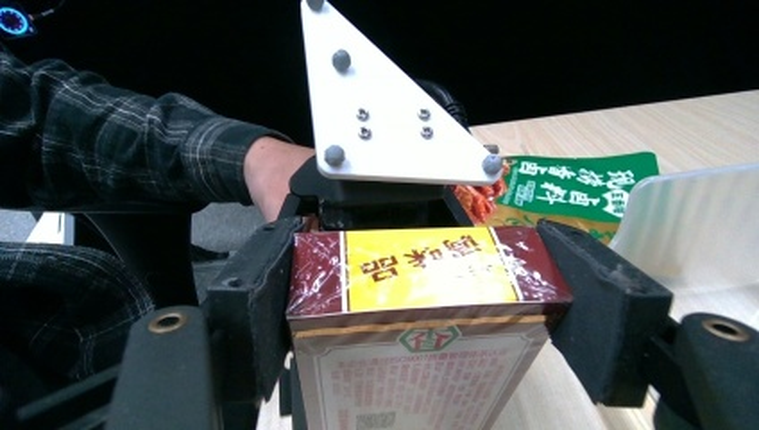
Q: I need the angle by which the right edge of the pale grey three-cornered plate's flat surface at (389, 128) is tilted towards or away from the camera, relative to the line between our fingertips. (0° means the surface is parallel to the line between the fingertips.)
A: Away by 4 degrees.
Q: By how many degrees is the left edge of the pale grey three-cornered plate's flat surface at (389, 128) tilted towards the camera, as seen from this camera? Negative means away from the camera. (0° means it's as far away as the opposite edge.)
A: 7
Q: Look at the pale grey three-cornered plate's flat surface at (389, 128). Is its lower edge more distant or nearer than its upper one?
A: Nearer.
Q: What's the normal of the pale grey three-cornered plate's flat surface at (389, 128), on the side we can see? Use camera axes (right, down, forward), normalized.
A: [0.08, -0.34, -0.94]
